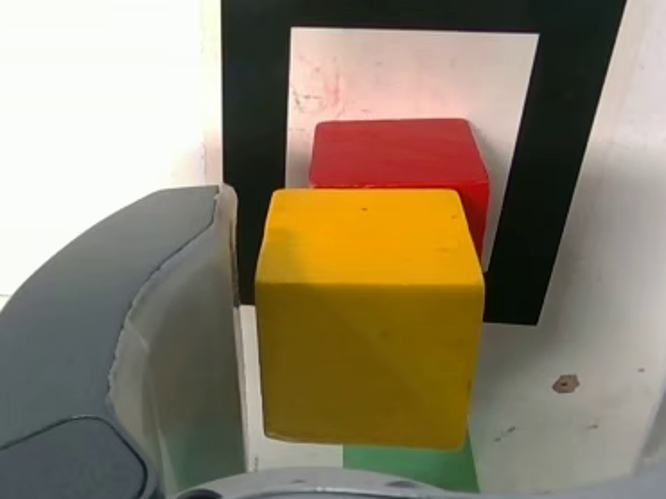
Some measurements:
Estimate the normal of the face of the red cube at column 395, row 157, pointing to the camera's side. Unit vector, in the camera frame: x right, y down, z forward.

(-0.01, -0.84, -0.55)

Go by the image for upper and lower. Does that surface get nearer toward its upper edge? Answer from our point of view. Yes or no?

No

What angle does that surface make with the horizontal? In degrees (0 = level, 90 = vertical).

87 degrees

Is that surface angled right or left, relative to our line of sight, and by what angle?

Right by 4 degrees

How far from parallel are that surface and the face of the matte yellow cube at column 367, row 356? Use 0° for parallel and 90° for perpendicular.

80 degrees

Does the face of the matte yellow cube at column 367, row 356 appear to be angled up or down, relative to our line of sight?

Down

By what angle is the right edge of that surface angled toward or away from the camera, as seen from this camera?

0 degrees

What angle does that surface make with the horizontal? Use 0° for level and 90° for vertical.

8 degrees

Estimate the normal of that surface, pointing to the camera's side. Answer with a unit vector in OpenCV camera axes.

(-0.04, 0.40, -0.92)

